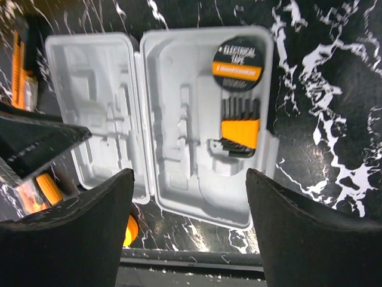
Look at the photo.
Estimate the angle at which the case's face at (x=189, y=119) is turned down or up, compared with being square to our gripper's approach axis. 25° up
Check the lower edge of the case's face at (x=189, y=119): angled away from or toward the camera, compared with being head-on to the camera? Away from the camera
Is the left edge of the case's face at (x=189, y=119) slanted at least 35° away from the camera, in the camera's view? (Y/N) N
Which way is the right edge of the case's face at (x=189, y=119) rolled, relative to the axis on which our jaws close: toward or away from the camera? Toward the camera
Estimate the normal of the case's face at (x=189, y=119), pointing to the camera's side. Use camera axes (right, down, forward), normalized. x=-0.36, y=0.38, z=-0.85
